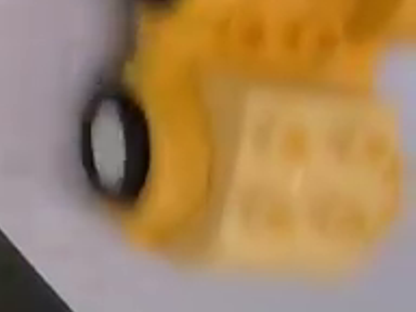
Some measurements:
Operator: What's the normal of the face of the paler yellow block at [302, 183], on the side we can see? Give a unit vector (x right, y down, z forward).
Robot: x=0.44, y=0.41, z=-0.80
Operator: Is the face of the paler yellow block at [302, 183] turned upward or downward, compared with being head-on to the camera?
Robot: Down
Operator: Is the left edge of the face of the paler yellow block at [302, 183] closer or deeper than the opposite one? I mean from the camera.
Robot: Closer
